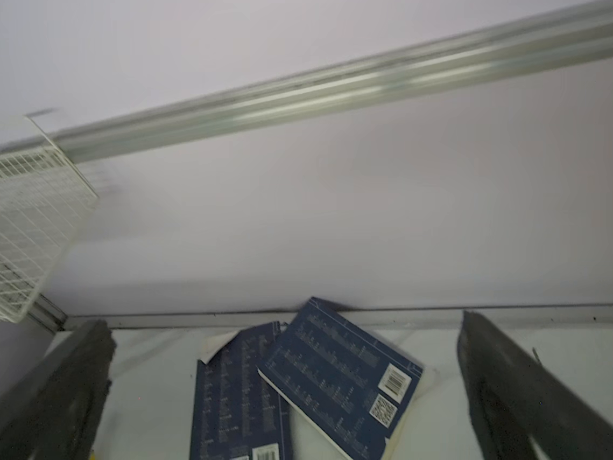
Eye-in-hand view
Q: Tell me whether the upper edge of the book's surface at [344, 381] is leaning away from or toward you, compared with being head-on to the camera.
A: away
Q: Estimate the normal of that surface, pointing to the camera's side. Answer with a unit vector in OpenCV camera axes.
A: [-0.14, -0.69, -0.71]
